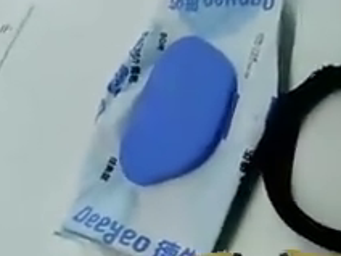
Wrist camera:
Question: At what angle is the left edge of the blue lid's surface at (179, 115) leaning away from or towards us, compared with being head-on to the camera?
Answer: away by 29°

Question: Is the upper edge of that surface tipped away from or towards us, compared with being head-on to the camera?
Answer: away

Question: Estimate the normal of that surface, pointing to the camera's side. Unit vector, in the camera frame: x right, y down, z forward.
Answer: [-0.46, -0.40, -0.79]

